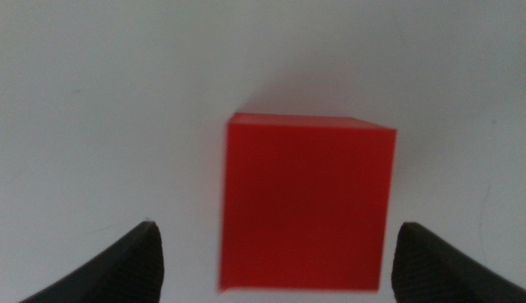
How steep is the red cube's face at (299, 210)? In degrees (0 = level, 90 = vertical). 2°
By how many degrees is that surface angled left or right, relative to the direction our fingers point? 2° right
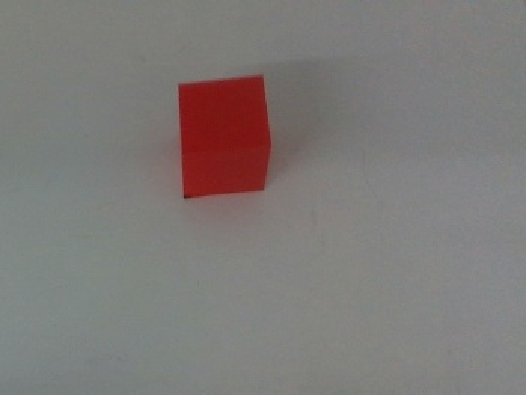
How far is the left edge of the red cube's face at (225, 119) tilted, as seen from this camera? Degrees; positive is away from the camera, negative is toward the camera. -2
